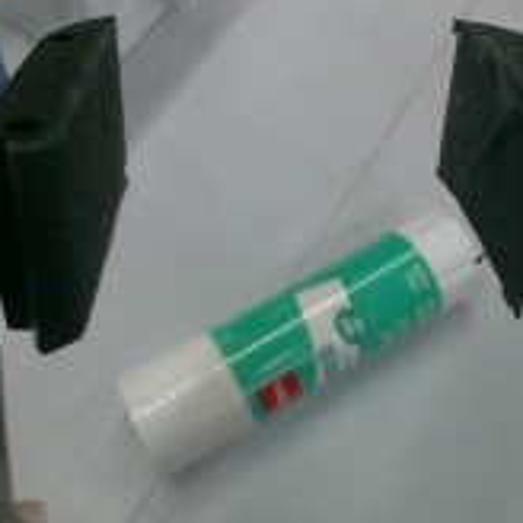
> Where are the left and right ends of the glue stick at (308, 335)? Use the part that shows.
(138, 433) and (473, 238)
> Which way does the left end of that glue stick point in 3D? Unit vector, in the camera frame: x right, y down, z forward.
(-0.87, 0.46, -0.19)
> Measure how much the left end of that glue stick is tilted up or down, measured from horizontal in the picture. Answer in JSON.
{"direction": "down", "degrees": 30}
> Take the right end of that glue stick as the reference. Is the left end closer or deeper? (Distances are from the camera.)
Closer.
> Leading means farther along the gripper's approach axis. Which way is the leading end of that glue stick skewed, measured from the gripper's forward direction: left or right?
Right.
